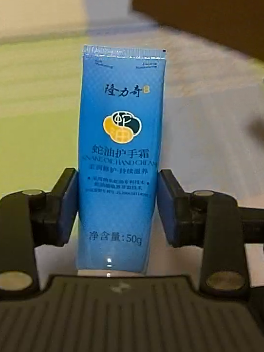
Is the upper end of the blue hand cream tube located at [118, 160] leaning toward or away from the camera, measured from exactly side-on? Toward.
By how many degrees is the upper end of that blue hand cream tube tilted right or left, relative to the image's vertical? Right by 3°.
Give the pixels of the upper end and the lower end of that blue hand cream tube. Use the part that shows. [123, 47] and [113, 272]
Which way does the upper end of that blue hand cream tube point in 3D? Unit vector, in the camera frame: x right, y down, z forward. [0.05, -0.98, -0.17]
